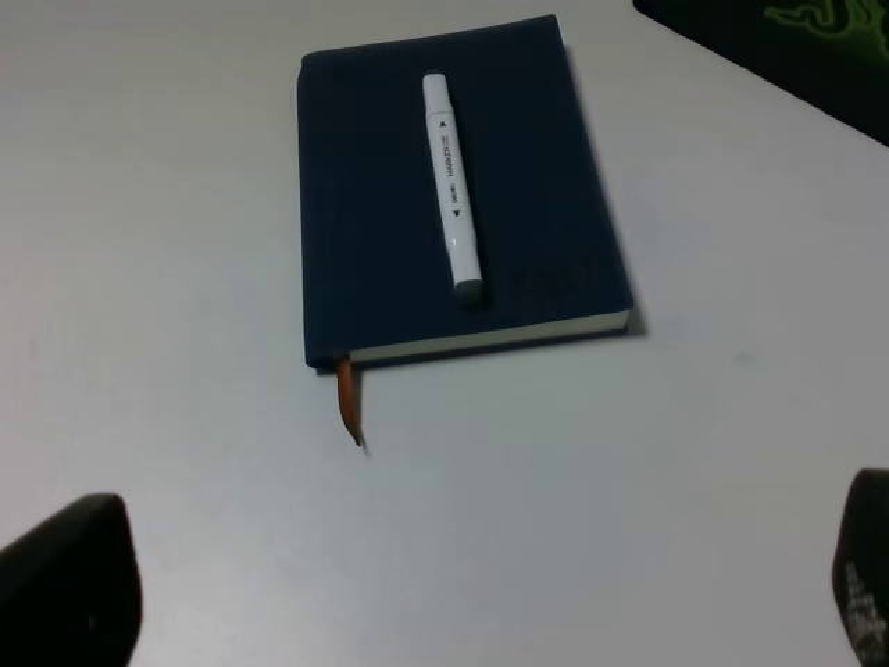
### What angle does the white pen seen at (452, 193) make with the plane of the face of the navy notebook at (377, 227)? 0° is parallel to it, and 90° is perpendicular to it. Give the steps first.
Ends: upper (433, 73); lower (470, 307)
Axis, lower to upper (right, down, forward): (-0.11, -0.82, 0.56)
Other normal: (-0.07, -0.54, -0.84)
Result: 1 degree

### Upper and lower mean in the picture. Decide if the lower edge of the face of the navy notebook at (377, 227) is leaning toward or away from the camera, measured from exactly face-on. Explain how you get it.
Normal (right, down, forward): (-0.07, -0.54, -0.84)
Result: toward

